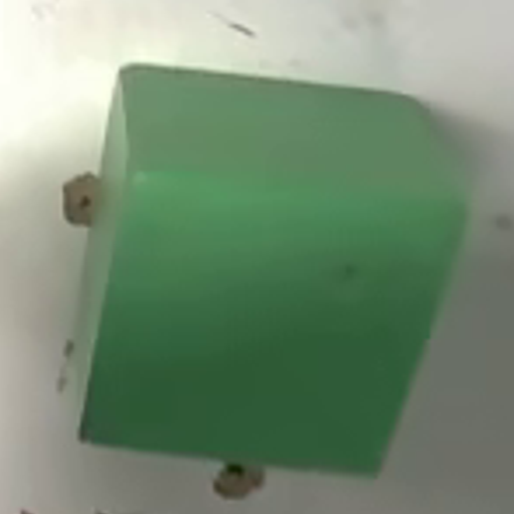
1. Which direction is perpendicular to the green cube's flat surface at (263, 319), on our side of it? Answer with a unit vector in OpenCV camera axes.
[0.09, 0.41, -0.91]
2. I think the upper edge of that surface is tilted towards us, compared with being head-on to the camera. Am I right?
Yes.
